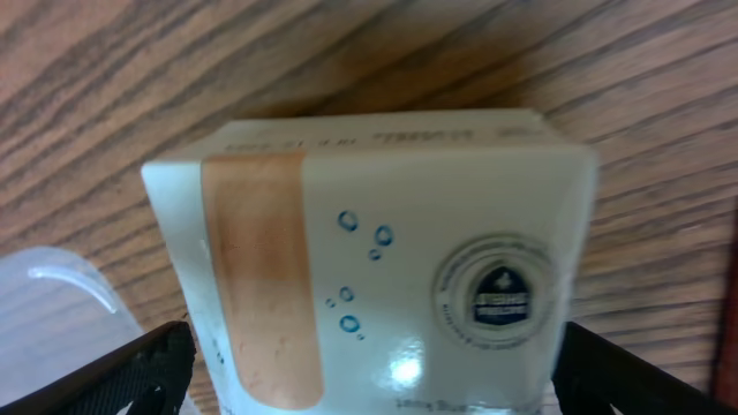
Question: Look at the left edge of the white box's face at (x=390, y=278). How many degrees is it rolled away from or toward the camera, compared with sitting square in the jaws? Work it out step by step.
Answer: Normal (right, down, forward): x=-0.12, y=0.33, z=-0.94
Line between the fingertips: x=1.00, y=0.01, z=0.00
Result: 7 degrees away from the camera.

